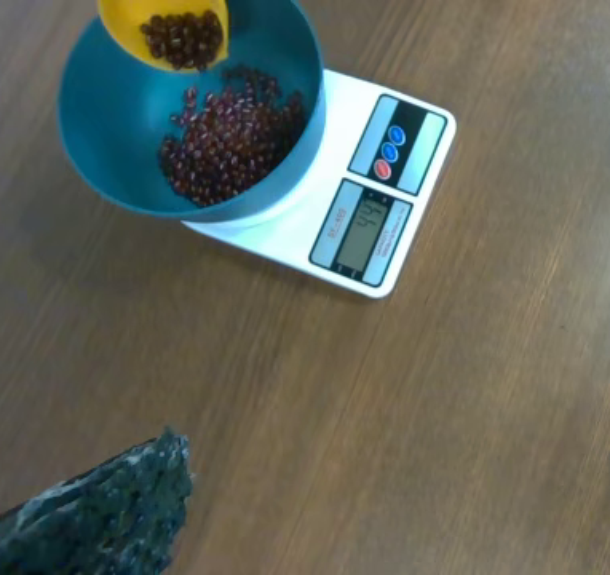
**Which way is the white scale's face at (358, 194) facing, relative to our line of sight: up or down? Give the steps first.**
Normal (right, down, forward): [-0.21, -0.18, -0.96]
Result: up

